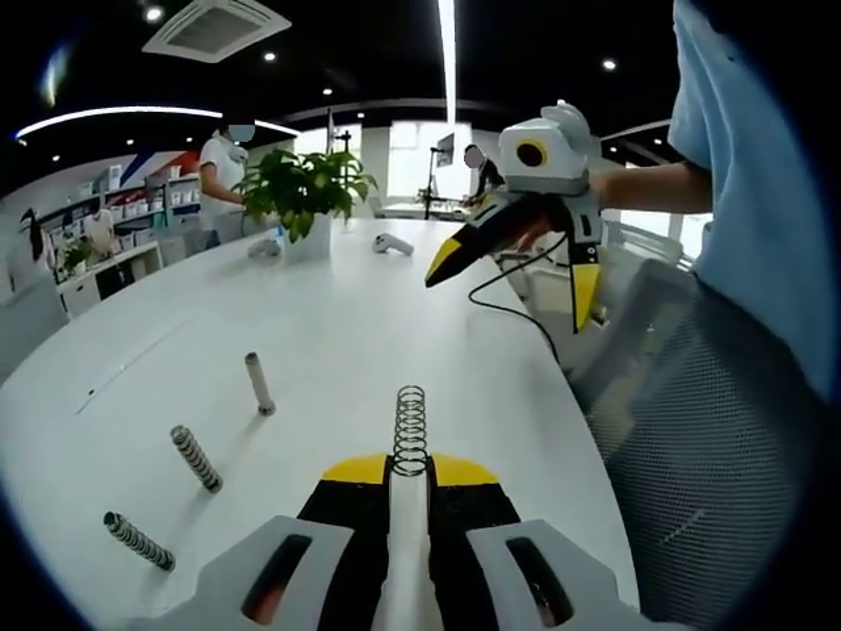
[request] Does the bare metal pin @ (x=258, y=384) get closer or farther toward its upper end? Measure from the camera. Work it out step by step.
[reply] Ends: upper (x=249, y=352); lower (x=269, y=415)
Axis, lower to upper (right, down, forward): x=0.08, y=-0.90, z=-0.43
Result: Closer
